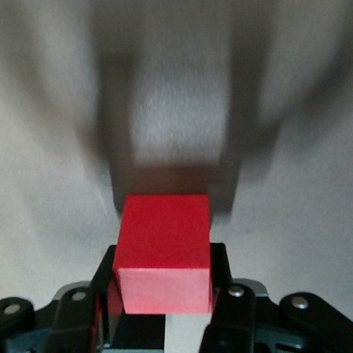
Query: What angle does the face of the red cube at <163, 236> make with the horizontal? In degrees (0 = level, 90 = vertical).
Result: 90°.
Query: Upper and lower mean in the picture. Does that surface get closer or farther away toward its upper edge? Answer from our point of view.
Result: Farther away.
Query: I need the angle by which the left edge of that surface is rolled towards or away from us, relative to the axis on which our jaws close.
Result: 0°.
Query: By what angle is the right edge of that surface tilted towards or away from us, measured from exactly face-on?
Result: 5° towards.
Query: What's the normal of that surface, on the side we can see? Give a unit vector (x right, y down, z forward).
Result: x=-0.04, y=-0.71, z=-0.70
